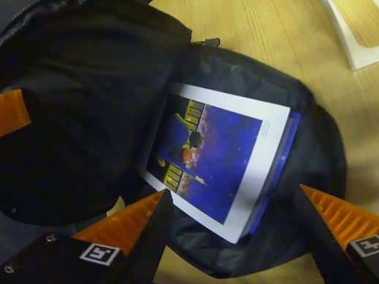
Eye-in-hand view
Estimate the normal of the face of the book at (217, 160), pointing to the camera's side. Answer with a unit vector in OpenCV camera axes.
[-0.69, -0.03, -0.72]
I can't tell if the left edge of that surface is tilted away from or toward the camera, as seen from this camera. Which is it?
away
